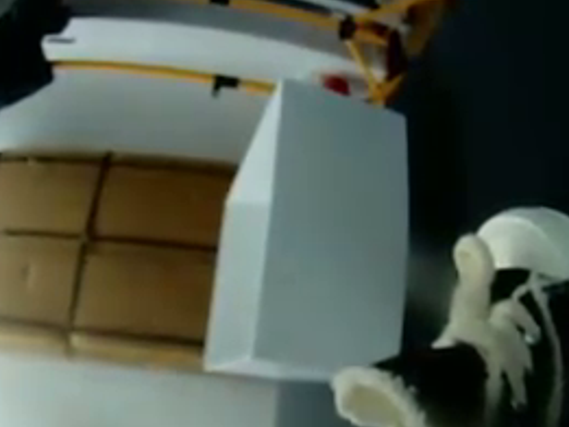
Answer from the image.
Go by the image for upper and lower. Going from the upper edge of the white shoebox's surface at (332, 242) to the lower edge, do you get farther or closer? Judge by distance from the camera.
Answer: closer
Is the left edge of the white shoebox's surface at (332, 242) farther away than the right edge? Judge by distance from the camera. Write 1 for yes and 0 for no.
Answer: 0
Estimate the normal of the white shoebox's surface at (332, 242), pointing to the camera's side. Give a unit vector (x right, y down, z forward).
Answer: (0.28, -0.34, -0.90)
